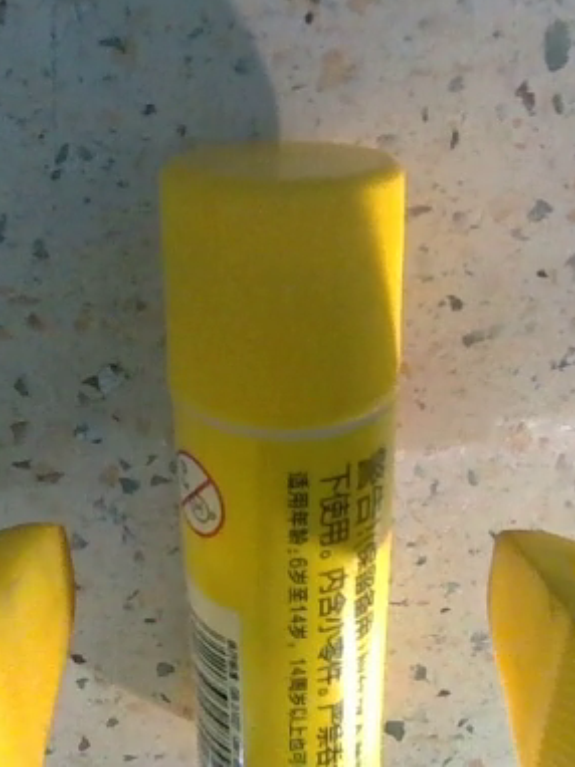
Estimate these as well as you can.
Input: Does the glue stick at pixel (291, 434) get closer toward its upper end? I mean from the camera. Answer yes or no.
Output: yes
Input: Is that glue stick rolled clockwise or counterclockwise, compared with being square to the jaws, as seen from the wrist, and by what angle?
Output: counterclockwise by 1°
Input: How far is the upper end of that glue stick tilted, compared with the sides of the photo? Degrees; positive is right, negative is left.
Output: -1
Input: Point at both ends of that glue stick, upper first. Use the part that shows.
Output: (286, 142) and (296, 766)
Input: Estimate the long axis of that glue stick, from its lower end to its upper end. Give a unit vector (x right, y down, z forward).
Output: x=-0.02, y=-0.91, z=-0.41
